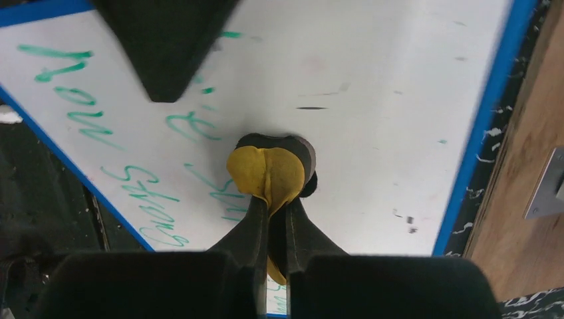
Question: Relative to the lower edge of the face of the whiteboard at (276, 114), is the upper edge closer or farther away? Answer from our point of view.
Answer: Closer

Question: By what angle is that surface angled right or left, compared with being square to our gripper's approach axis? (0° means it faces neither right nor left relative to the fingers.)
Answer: Left by 8 degrees

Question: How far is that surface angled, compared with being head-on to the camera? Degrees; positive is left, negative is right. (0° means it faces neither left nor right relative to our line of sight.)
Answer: 10

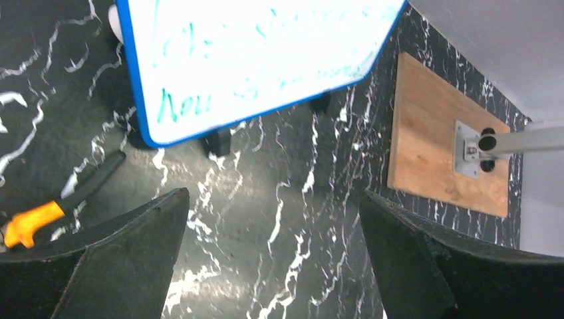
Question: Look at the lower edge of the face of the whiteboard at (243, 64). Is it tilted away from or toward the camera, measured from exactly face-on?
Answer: Away from the camera

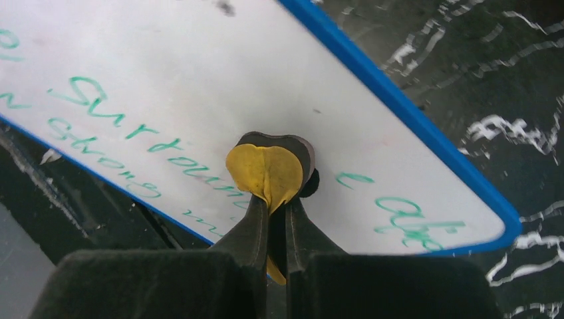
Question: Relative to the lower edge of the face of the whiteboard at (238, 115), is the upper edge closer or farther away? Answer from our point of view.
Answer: Closer

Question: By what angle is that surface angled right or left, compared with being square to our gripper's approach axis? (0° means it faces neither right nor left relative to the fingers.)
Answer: Left by 18 degrees

